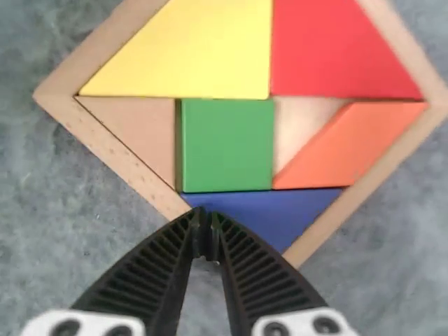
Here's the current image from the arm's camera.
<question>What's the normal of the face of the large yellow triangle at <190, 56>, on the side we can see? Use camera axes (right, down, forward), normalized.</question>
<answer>x=0.15, y=0.13, z=-0.98</answer>
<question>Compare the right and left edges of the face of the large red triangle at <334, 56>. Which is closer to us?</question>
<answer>left</answer>
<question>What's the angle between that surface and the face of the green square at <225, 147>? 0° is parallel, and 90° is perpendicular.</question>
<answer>2°</answer>
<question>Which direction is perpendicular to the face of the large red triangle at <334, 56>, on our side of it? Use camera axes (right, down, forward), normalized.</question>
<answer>x=0.15, y=0.15, z=-0.98</answer>
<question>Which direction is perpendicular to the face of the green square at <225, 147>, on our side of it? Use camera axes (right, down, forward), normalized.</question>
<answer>x=0.17, y=0.13, z=-0.98</answer>
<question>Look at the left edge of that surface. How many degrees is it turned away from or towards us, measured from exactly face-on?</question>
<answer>10° towards</answer>
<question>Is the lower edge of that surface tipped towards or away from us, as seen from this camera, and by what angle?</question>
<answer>4° away</answer>
